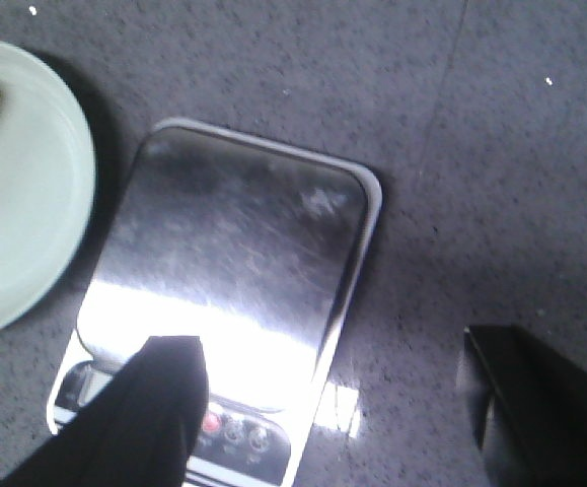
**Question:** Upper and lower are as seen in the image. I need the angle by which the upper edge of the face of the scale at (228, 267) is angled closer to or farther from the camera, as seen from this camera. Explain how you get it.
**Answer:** Normal (right, down, forward): (-0.14, -0.08, -0.99)
Result: 2 degrees farther from the camera

